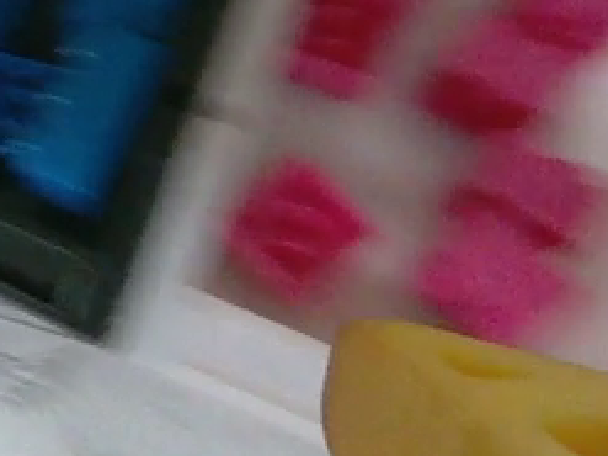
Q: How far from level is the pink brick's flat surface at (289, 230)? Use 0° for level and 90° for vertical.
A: 16°
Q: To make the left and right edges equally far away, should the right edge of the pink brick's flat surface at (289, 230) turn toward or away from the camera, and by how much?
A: turn it 3° toward the camera
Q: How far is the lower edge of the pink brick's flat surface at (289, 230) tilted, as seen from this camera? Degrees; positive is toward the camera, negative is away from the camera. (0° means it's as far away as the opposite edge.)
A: 1
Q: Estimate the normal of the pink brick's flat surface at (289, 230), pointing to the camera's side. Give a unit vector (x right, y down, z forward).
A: x=0.06, y=-0.02, z=-1.00
